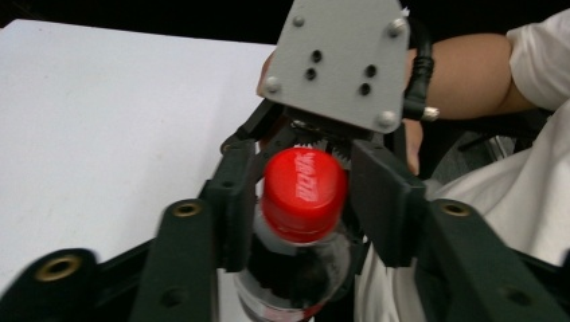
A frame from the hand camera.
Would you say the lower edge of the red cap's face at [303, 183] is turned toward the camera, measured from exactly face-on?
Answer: yes
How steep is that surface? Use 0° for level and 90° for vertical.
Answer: 2°
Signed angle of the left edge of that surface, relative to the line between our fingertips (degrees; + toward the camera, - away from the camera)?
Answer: 4
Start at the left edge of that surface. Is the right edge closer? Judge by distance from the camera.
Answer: no
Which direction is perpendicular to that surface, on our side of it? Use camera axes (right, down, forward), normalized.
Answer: x=0.07, y=-0.58, z=-0.81
